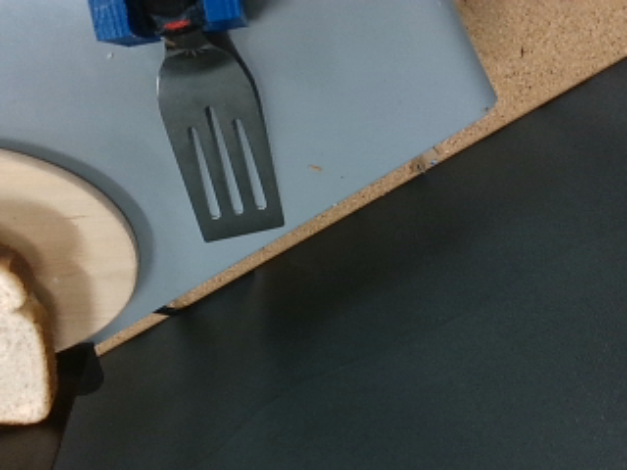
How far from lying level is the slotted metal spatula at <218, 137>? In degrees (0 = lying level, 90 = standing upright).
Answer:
3°
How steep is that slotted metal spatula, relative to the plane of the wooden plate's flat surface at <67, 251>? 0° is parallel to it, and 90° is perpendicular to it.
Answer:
4°
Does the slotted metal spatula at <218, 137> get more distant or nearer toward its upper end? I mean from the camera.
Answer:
nearer
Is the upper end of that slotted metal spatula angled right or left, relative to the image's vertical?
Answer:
left
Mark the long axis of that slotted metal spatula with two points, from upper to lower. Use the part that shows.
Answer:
<190, 32> and <244, 234>
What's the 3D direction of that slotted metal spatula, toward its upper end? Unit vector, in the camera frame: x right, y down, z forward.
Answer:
x=-0.14, y=-0.79, z=-0.59
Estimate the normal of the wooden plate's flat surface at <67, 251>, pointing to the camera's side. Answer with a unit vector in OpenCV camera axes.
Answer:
x=0.10, y=0.53, z=-0.84
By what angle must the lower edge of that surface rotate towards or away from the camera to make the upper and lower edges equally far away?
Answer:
turn it towards the camera by 34°
